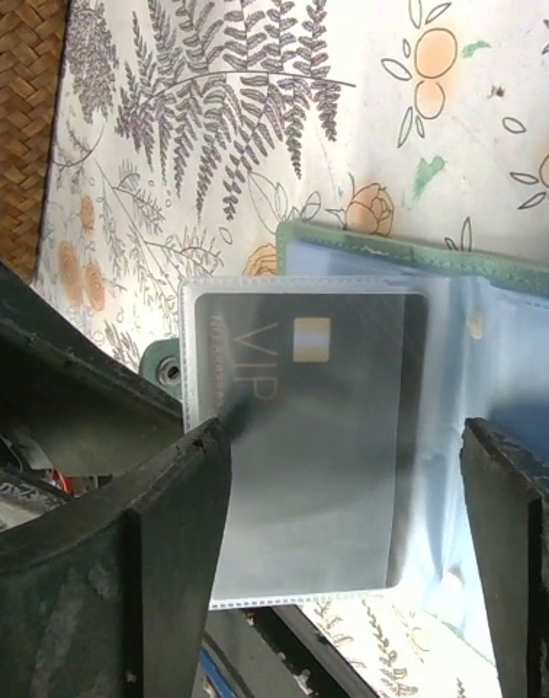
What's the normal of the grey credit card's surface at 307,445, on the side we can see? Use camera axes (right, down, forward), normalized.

(0.12, 0.35, -0.93)

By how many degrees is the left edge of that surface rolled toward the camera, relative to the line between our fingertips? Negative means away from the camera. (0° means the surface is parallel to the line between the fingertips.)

13

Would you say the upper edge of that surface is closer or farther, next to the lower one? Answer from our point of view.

closer

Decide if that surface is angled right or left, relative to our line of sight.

right

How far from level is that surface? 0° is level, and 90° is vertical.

62 degrees

